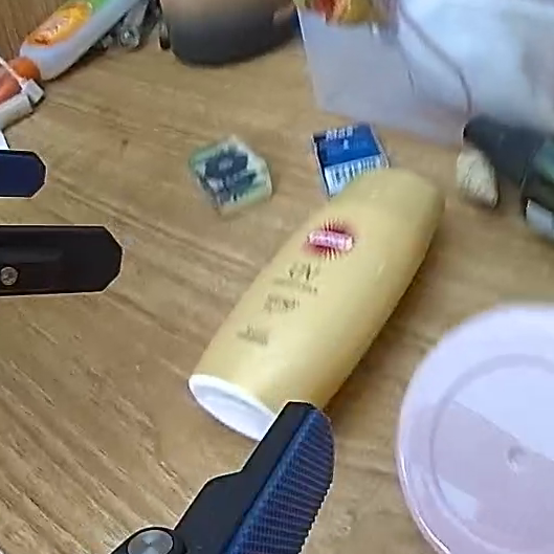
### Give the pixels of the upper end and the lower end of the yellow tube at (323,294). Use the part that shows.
(433,167) and (219,423)

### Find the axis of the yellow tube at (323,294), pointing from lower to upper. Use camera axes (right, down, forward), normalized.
x=0.60, y=-0.64, z=0.49

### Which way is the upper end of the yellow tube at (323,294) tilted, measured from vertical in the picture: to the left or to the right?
right

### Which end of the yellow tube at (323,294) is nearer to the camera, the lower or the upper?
lower

